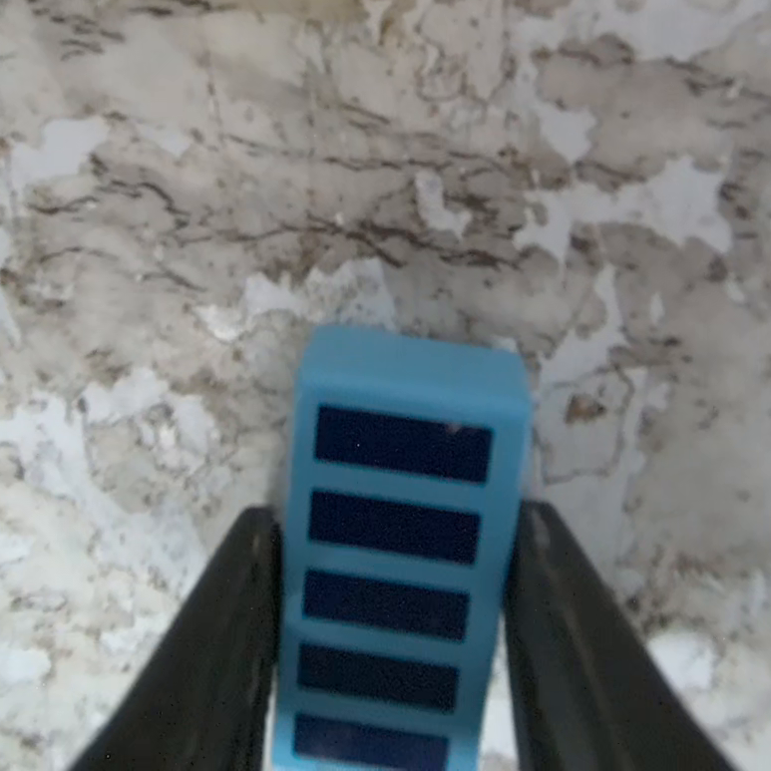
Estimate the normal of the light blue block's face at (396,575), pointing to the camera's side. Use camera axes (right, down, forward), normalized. x=-0.05, y=0.47, z=-0.88
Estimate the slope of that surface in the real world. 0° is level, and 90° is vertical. 2°.
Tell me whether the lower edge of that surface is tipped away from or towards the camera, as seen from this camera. Away from the camera.
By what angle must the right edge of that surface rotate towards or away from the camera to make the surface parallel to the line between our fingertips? Turn it away from the camera by 3°.
